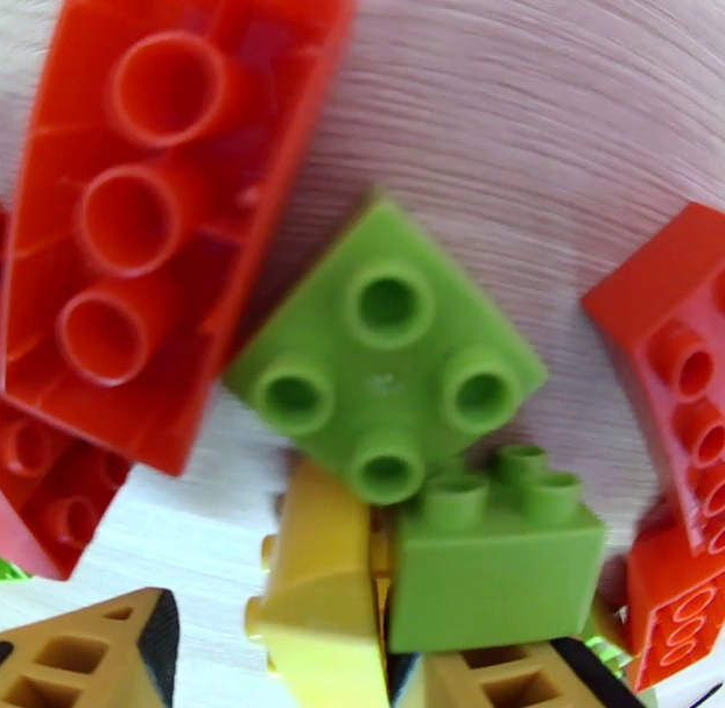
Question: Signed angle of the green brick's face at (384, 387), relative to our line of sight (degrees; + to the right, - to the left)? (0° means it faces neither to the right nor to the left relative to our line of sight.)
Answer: 3

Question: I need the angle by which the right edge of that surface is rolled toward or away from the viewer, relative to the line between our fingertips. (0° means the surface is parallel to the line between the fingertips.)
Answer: toward by 8°

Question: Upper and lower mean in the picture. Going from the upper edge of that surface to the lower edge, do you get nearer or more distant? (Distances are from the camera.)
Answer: more distant

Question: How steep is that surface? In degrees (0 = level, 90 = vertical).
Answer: 2°

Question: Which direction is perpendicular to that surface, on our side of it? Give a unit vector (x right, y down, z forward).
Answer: [0.01, 0.40, -0.92]

